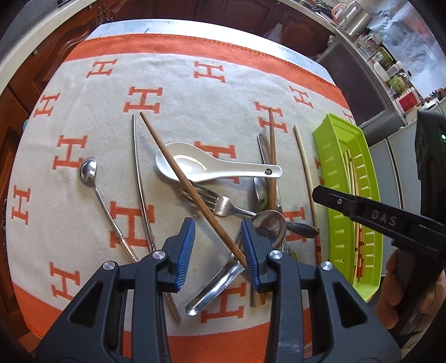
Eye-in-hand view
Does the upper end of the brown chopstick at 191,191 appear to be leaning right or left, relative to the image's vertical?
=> left
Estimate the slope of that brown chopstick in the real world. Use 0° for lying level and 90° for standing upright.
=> 0 degrees
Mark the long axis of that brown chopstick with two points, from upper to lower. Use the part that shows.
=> 141,112 and 247,266
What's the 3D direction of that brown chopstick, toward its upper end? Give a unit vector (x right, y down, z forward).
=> [-0.59, -0.81, 0.05]
